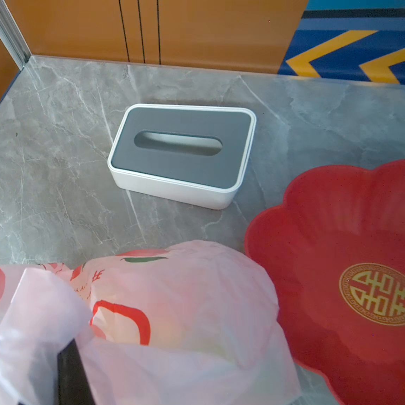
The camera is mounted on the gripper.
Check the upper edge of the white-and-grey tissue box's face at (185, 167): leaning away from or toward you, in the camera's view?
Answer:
Away.
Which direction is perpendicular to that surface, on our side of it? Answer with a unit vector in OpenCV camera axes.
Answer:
x=0.08, y=-0.38, z=-0.92
